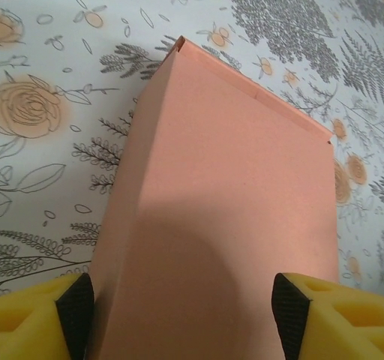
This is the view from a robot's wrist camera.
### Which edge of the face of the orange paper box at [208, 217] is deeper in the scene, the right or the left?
right

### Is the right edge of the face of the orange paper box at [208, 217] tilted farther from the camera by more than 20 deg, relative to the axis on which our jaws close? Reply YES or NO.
YES

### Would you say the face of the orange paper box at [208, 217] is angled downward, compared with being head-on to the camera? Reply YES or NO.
NO

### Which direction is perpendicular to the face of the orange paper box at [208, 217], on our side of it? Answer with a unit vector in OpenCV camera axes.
[0.53, -0.25, -0.81]

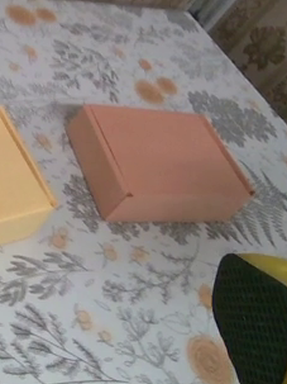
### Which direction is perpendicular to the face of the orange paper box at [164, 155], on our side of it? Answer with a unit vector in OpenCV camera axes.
[0.55, -0.54, -0.63]

